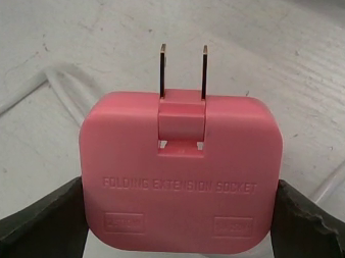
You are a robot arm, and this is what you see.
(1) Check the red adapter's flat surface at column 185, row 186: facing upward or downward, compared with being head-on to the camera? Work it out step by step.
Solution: Normal (right, down, forward): (-0.06, 0.33, -0.94)
Result: Downward
